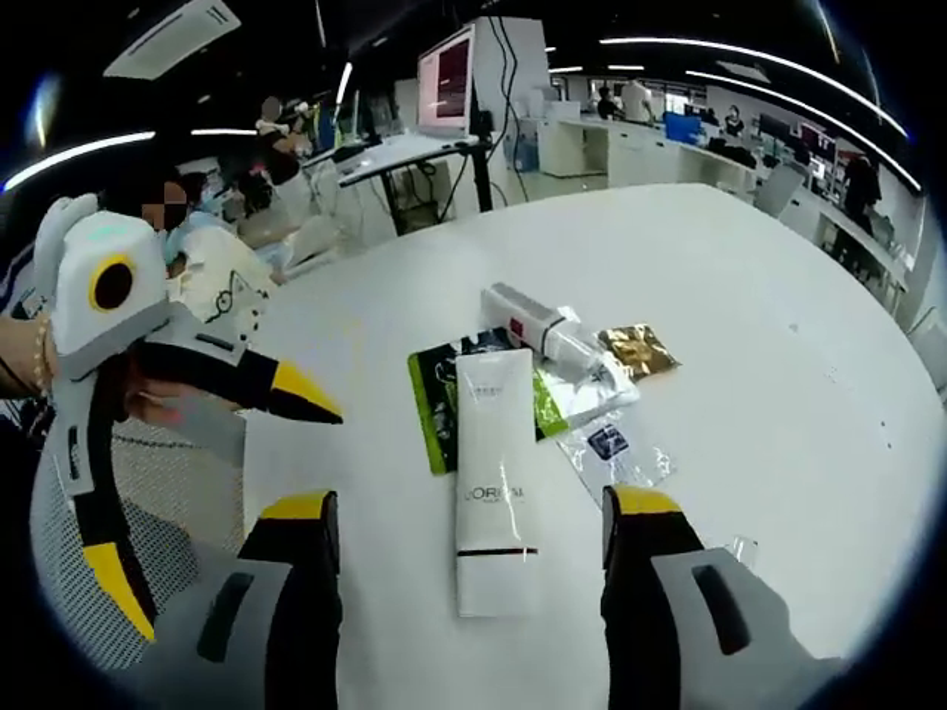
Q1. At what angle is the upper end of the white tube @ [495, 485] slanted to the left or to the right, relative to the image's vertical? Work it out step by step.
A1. Ends: upper [493, 350]; lower [494, 617]
Result: 0 degrees

